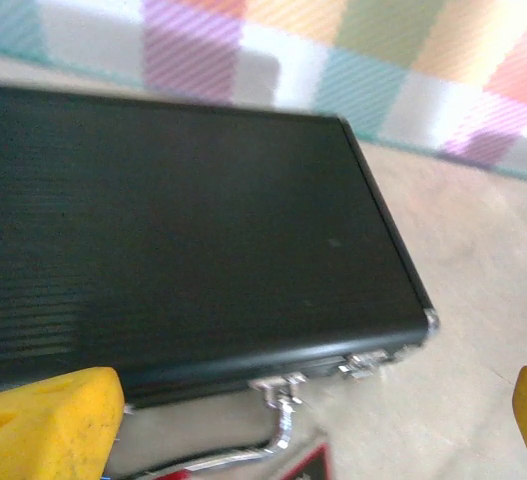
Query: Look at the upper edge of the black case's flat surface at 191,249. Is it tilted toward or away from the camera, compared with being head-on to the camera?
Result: away
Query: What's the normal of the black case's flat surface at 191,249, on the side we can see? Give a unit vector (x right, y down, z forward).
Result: [0.21, -0.57, -0.80]
